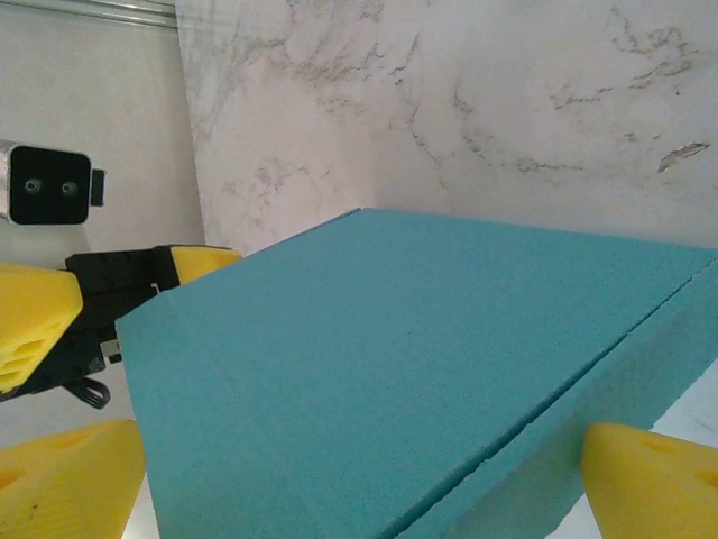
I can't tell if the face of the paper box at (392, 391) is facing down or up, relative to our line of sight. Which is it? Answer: Up
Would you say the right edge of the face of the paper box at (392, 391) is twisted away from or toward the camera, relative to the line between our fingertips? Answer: Toward
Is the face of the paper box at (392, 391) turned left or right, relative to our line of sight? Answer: Left
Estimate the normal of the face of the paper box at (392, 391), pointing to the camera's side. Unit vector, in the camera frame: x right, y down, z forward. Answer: (-0.26, -0.89, -0.37)
